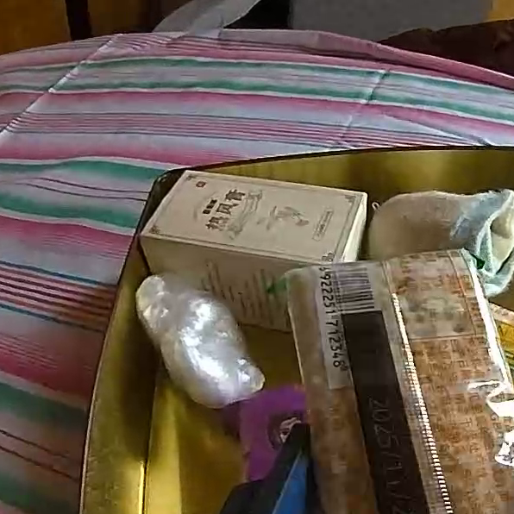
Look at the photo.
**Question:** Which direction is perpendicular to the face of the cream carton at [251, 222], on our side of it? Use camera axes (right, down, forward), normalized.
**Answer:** x=-0.12, y=-0.71, z=-0.69

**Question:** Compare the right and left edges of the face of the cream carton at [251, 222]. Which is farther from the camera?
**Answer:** the left edge

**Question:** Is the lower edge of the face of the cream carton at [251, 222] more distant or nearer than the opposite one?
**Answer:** nearer

